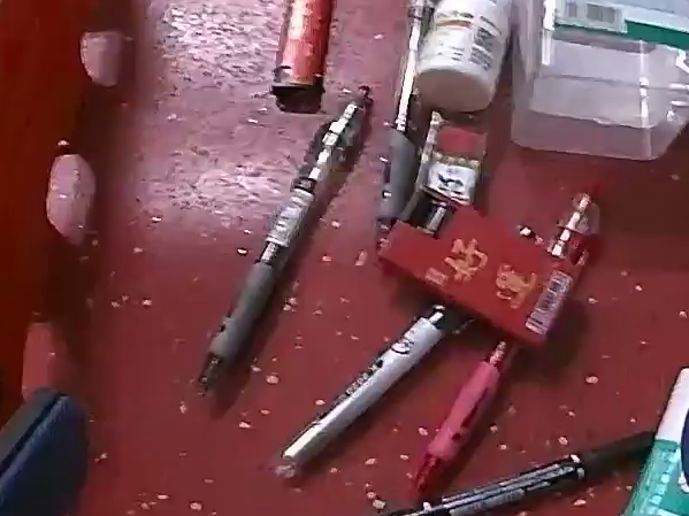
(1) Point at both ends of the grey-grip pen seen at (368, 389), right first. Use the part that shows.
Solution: (457, 302) and (278, 473)
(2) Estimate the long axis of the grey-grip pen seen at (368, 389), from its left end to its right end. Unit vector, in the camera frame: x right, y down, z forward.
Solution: (0.72, -0.68, 0.11)
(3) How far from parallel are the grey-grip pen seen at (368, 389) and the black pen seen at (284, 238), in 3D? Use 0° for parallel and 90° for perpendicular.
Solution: 21 degrees
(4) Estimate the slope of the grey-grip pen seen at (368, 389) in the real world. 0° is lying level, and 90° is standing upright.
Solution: 1 degree
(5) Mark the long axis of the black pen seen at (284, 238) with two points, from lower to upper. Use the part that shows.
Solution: (204, 389) and (368, 87)
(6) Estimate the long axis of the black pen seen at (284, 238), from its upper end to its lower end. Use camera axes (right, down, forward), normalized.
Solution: (-0.44, 0.86, -0.26)
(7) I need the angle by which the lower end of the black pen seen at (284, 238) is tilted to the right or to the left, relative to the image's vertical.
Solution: to the left by 29 degrees
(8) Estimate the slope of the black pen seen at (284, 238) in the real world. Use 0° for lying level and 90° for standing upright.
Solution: 3 degrees
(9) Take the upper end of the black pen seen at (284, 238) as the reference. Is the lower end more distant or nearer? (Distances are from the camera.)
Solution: nearer
